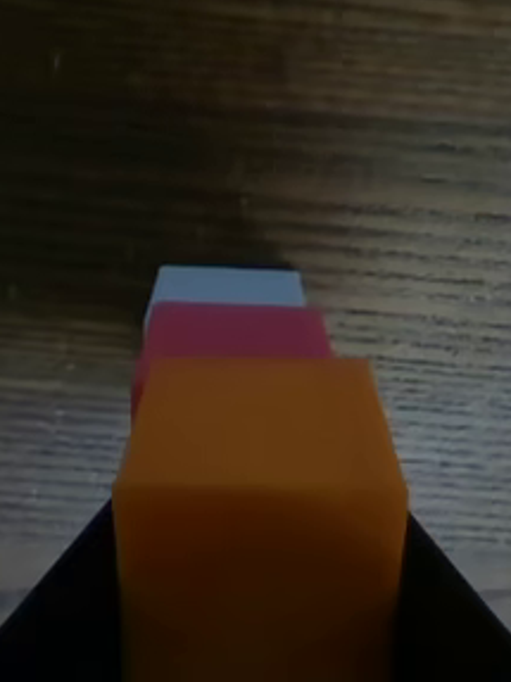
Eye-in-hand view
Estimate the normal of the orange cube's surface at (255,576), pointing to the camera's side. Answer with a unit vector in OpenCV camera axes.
[0.01, 0.35, -0.94]
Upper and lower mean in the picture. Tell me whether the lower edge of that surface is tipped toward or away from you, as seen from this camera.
away from me
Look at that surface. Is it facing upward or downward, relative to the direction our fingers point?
upward
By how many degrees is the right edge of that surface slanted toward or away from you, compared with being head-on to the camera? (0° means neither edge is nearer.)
1 degree away from me
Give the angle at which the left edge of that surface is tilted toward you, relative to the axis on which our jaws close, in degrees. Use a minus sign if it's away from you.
4
